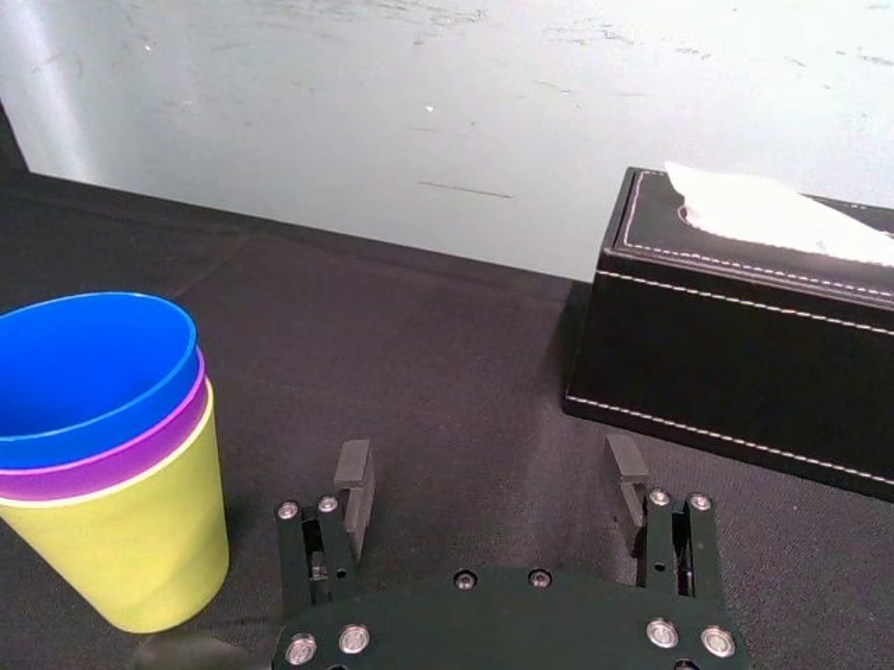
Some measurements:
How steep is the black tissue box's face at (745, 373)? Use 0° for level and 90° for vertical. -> 89 deg
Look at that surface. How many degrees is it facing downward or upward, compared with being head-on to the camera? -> 36 deg down
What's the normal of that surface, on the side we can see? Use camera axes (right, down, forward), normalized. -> (-0.35, 0.54, -0.76)
